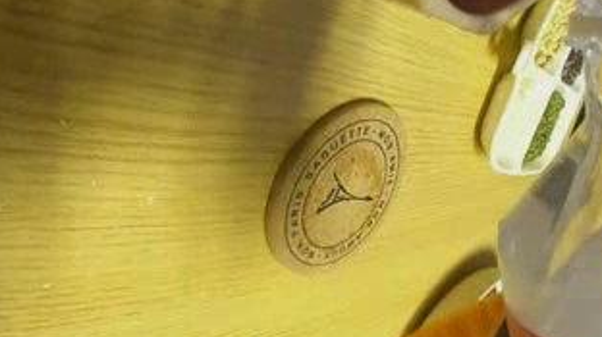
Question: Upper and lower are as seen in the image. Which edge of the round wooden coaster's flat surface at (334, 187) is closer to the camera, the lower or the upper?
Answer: the upper edge

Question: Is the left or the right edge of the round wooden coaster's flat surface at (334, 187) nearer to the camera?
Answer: the left edge

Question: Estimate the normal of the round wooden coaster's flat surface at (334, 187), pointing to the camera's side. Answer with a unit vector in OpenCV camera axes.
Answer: x=0.68, y=0.32, z=-0.66

